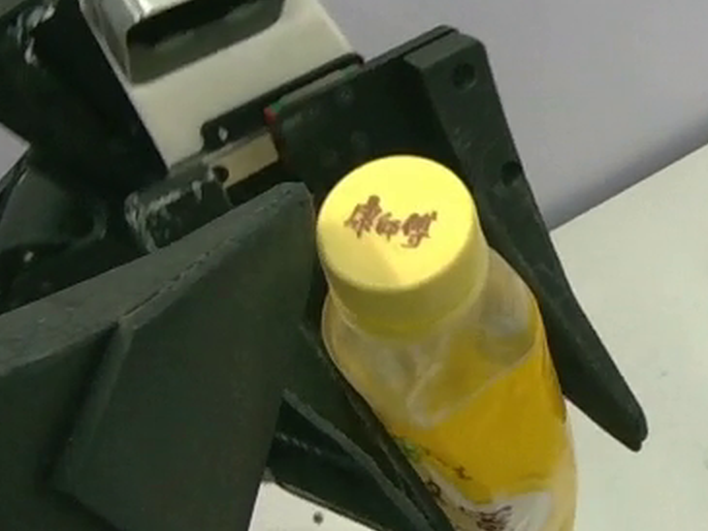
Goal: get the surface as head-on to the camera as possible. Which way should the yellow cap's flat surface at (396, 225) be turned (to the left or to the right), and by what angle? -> Turn it to the right by 10 degrees
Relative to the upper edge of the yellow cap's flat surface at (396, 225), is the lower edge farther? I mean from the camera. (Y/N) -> N
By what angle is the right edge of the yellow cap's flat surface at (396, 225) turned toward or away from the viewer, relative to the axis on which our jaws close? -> 0 degrees
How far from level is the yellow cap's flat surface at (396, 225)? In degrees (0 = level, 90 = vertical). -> 19 degrees
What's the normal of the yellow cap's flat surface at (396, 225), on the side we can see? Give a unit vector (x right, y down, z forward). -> x=-0.19, y=-0.44, z=-0.88
